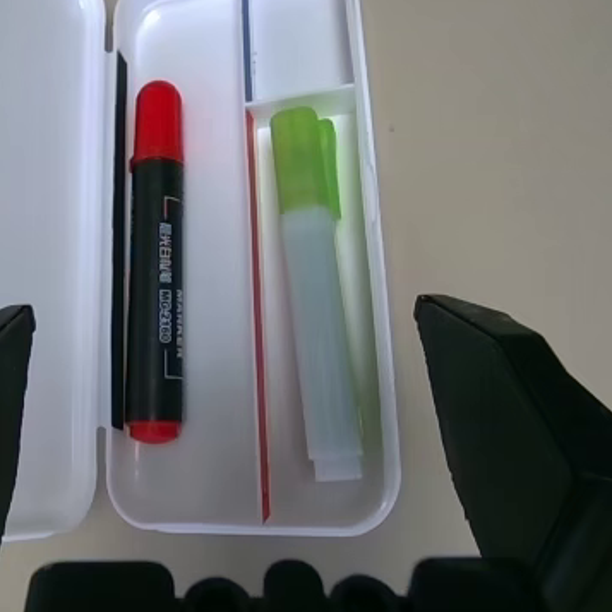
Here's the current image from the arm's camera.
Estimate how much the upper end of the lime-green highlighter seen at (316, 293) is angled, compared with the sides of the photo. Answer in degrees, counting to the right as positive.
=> -6
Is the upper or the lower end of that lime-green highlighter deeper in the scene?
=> Upper.
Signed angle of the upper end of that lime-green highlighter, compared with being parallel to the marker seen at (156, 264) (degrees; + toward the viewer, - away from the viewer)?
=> 8
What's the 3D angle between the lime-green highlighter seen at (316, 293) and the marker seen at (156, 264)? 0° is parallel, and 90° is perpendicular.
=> 8 degrees.
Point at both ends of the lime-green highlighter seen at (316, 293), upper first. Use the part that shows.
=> (296, 108) and (335, 480)
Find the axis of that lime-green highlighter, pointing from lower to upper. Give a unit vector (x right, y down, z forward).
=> [-0.10, -0.99, 0.14]
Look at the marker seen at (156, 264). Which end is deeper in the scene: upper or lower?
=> Upper.
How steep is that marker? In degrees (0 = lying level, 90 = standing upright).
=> 1 degree.
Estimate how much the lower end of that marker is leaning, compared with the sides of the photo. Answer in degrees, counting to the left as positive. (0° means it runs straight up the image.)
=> 1
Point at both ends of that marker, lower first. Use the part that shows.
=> (153, 443) and (159, 81)
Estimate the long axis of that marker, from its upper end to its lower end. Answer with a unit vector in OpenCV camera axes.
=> [0.04, 0.96, -0.27]
